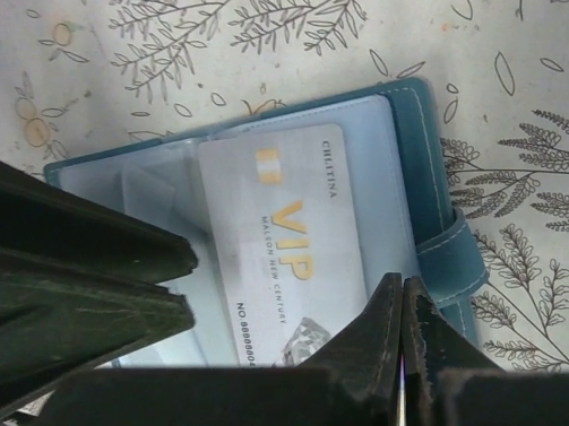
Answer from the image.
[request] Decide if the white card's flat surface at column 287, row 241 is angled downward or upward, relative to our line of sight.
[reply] down
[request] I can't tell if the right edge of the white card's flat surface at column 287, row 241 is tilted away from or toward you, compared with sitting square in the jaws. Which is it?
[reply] toward
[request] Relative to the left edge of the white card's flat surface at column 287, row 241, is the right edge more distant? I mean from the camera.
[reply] no
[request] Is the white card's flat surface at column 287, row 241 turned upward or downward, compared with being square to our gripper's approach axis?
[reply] up
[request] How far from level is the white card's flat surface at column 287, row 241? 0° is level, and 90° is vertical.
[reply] 2 degrees
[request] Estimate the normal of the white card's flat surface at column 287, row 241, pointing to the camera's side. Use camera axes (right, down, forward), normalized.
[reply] [-0.49, 0.18, -0.85]
